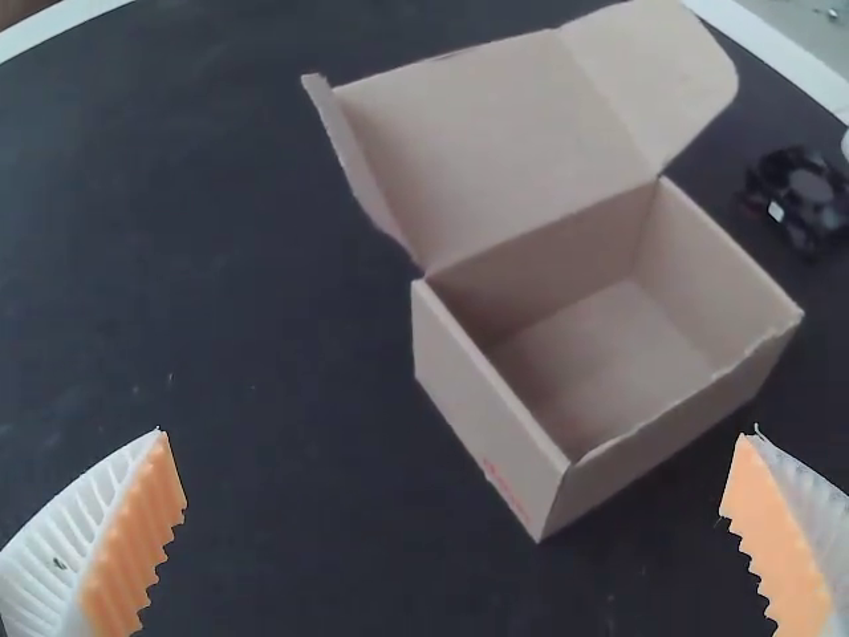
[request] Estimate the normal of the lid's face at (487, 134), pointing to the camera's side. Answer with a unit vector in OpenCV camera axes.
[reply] (0.16, -0.32, -0.93)
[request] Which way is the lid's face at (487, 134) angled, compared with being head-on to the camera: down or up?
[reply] Up
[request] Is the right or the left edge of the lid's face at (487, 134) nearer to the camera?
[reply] The left edge
